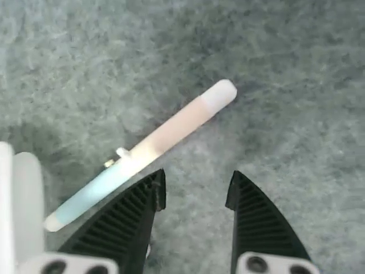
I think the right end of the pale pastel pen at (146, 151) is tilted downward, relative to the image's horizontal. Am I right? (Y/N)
N

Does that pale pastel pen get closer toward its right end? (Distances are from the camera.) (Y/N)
Y

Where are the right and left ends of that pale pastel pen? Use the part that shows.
(232, 84) and (47, 229)

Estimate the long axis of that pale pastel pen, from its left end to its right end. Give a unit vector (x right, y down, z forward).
[0.76, -0.58, -0.31]

